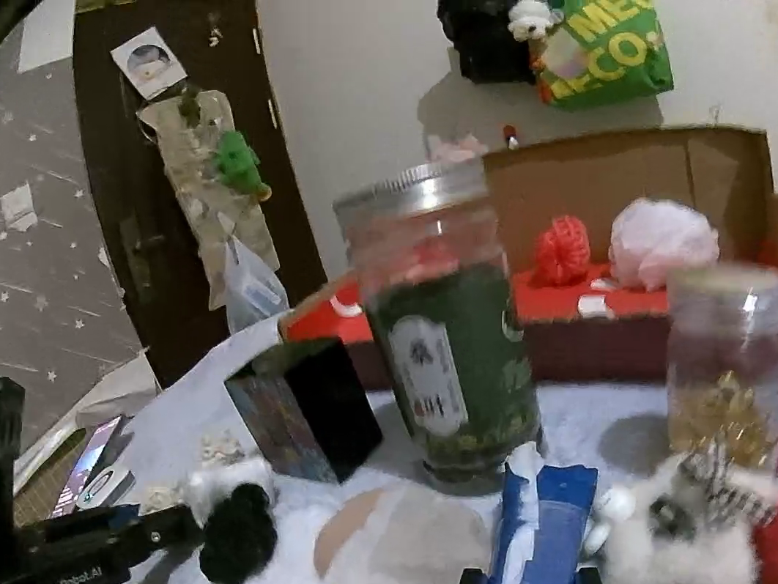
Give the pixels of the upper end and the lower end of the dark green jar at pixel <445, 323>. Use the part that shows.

<405, 170> and <488, 477>

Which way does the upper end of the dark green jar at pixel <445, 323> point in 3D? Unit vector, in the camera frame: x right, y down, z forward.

(-0.29, -0.95, -0.14)

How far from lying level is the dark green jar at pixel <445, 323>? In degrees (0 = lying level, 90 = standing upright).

86 deg

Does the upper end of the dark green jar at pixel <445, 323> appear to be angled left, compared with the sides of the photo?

Yes

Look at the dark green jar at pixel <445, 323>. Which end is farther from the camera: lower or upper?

Lower

